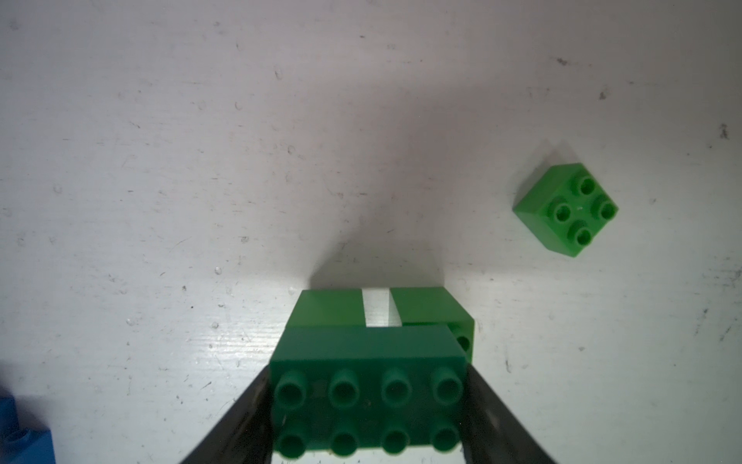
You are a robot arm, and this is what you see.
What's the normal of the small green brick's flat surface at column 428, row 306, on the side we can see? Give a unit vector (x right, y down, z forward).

[0.01, -0.99, -0.16]

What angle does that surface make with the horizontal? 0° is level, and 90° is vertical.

89 degrees

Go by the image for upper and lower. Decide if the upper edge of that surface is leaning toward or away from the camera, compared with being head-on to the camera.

Away

